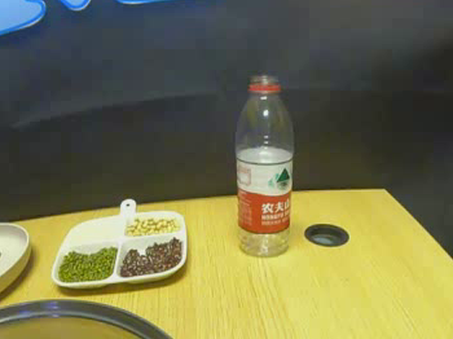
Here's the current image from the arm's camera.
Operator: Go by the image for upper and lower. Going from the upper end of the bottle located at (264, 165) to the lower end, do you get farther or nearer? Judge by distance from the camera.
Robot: farther
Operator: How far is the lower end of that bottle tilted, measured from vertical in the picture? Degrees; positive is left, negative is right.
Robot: 0
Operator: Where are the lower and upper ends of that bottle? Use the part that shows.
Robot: (263, 255) and (262, 75)
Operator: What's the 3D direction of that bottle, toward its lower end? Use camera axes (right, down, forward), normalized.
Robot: (0.02, 0.99, 0.16)
